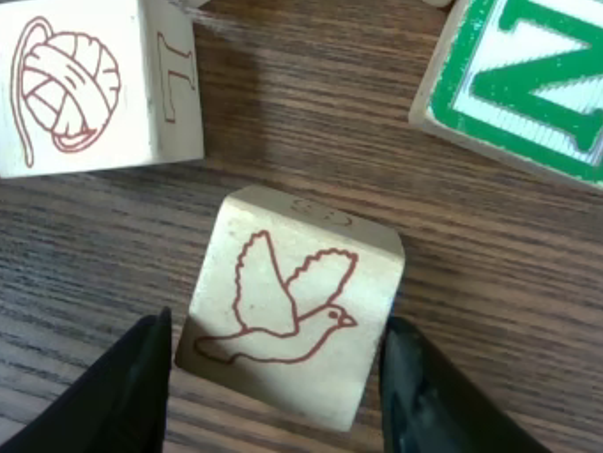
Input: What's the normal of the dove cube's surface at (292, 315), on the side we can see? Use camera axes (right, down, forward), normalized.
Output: (-0.09, 0.18, -0.98)
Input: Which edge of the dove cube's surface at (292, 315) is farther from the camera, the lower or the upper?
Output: The lower edge.
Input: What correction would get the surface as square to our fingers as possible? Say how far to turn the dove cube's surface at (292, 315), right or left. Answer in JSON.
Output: {"turn": "right", "degrees": 8}
